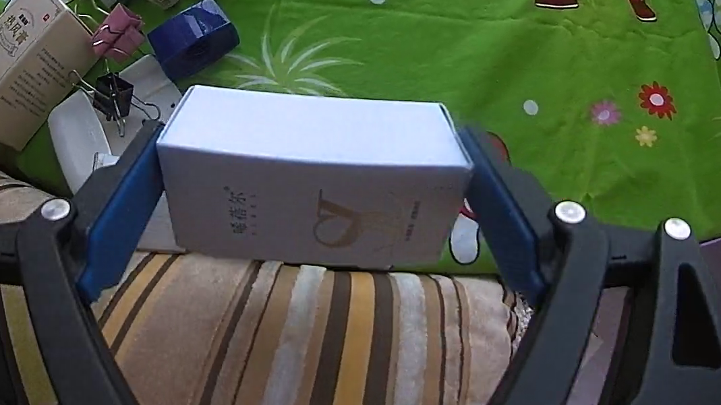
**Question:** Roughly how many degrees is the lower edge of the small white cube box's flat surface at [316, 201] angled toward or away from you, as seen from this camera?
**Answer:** away by 40 deg

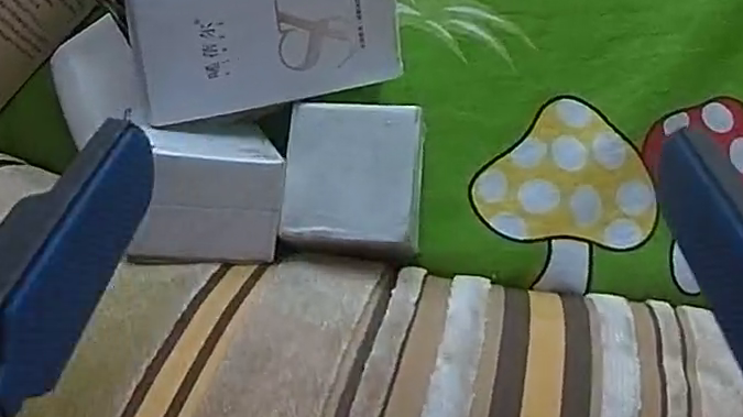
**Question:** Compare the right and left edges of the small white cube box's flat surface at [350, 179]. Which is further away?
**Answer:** left

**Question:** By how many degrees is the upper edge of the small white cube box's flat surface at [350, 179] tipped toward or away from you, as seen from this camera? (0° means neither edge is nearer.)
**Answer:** away by 14 deg

